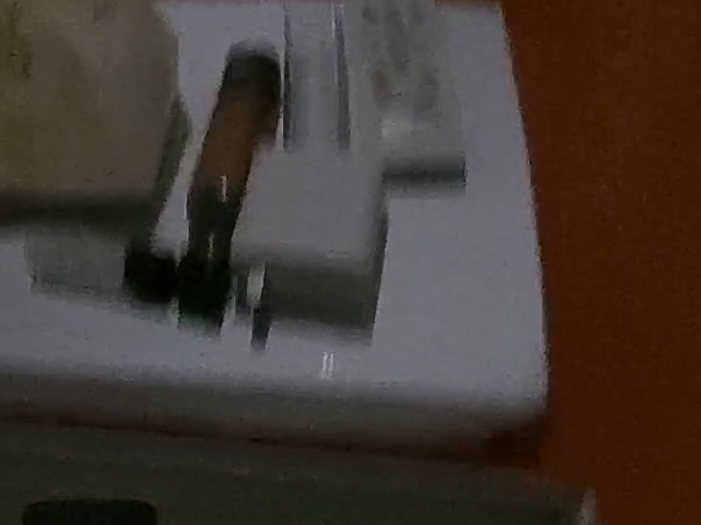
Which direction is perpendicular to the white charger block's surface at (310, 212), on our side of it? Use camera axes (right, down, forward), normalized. x=-0.08, y=-0.58, z=-0.81
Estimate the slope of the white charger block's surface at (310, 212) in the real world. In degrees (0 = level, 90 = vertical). 5 degrees.
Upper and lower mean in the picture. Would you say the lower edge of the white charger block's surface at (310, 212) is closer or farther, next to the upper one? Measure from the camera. Closer.
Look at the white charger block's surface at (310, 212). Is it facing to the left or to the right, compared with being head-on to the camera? Left.
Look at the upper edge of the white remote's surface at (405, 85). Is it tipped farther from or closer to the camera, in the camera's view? Farther.
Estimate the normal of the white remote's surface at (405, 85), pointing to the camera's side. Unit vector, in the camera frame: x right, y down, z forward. x=-0.03, y=-0.53, z=-0.84
